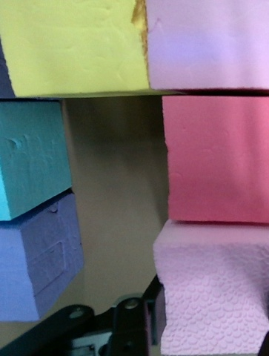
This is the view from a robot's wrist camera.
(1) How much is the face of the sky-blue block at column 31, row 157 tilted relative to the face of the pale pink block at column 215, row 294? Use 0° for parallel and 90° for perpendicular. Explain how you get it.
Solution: Normal (right, down, forward): [0.96, -0.01, -0.29]
Other normal: [-0.29, 0.18, -0.94]
Result: 90 degrees
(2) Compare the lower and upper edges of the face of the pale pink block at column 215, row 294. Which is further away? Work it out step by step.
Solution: Normal (right, down, forward): [-0.29, 0.18, -0.94]
Result: the lower edge
